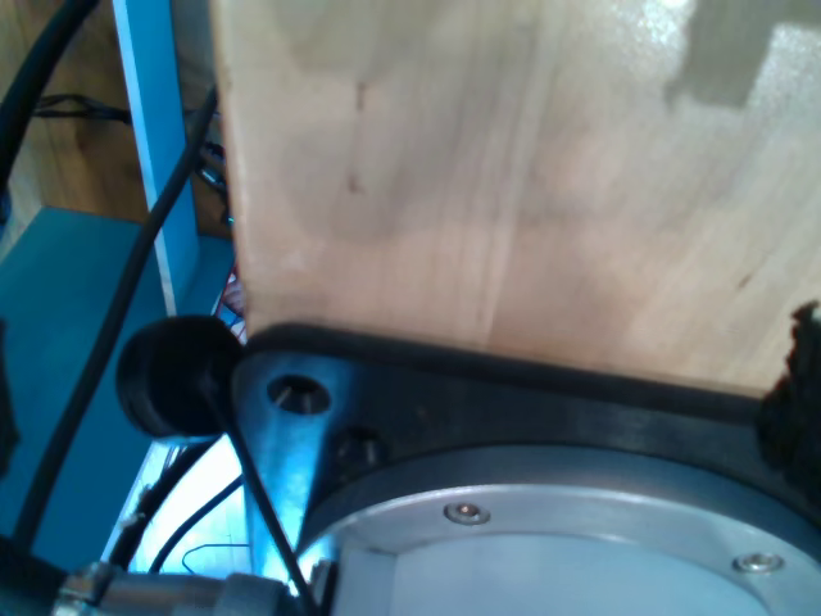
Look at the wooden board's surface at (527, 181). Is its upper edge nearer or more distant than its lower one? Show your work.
Normal (right, down, forward): x=-0.13, y=0.70, z=-0.70
Result: Nearer
